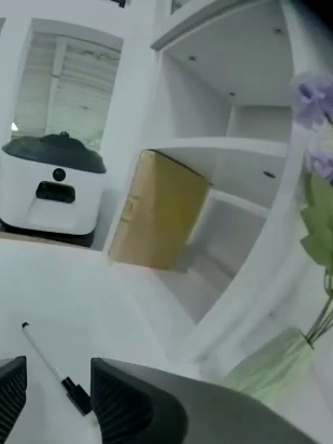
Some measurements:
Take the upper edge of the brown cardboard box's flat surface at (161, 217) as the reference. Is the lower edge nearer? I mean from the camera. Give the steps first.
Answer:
Normal (right, down, forward): [0.56, 0.33, -0.76]
Result: no
